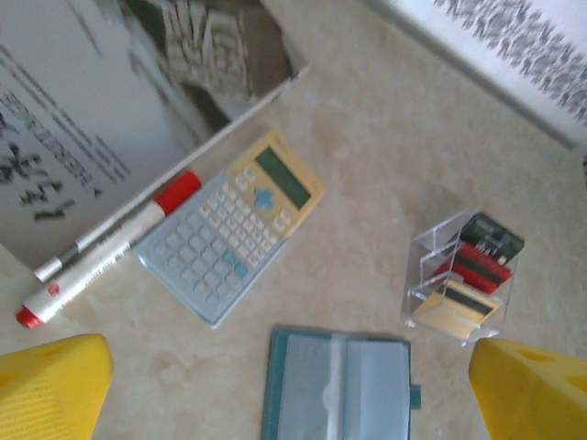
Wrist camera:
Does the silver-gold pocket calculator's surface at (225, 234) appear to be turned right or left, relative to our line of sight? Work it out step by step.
Normal (right, down, forward): [0.53, -0.22, -0.82]
Result: right
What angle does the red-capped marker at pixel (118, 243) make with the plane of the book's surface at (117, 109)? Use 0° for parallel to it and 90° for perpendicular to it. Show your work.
Ends: left (22, 325); right (196, 176)
Axis, right to left (right, down, forward): [-0.56, 0.65, -0.52]
Other normal: [0.53, -0.20, -0.82]
Result: 0°
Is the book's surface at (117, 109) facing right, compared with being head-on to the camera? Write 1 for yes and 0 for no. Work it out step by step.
Normal (right, down, forward): [0.53, -0.20, -0.82]
Result: 1
